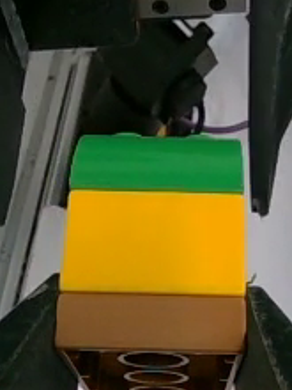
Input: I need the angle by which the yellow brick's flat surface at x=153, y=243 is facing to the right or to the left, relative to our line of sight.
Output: 2° left.
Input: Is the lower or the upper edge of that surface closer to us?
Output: Lower.
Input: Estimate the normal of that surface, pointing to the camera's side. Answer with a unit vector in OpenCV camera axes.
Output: (-0.05, -0.47, -0.88)
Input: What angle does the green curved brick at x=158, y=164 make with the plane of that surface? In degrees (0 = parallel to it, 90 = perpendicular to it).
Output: 1°.
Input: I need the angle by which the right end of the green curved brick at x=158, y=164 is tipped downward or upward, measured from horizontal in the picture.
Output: 1° down.
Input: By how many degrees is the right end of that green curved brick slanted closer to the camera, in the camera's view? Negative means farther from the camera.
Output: 4
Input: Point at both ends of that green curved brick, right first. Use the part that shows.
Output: x=243, y=166 and x=71, y=162
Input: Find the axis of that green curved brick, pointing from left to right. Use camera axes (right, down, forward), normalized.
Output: (1.00, 0.02, -0.09)
